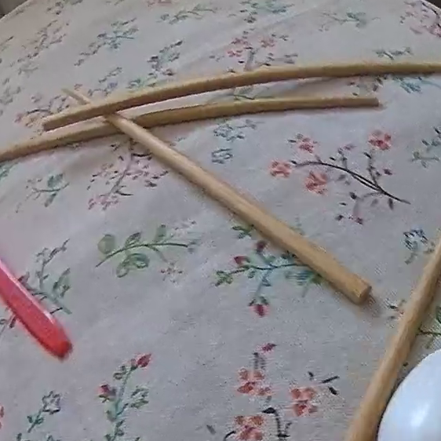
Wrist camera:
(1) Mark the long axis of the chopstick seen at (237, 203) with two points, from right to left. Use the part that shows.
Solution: (368, 296) and (107, 113)
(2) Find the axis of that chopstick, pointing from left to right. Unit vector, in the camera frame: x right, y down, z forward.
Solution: x=0.65, y=0.49, z=-0.59
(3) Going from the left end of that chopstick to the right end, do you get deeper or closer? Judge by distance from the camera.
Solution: Closer
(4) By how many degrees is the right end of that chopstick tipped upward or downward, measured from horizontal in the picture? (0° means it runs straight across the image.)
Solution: Down by 35 degrees
